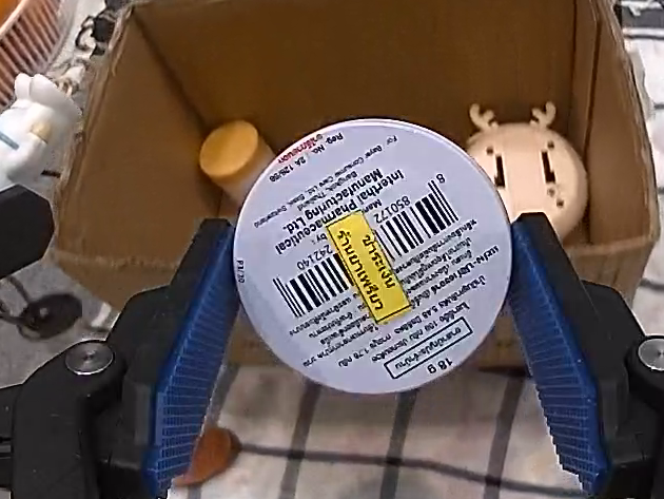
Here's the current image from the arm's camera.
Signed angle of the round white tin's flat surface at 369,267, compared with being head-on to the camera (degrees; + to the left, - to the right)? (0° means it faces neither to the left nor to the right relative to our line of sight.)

2

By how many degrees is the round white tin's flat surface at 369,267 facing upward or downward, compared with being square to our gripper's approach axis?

up by 29 deg

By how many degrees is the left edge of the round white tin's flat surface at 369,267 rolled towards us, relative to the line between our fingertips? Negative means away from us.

-2

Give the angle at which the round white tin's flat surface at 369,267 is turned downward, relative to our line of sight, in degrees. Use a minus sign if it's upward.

4

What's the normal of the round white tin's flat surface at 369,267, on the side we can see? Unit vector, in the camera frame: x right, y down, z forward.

(-0.09, 0.04, -0.99)

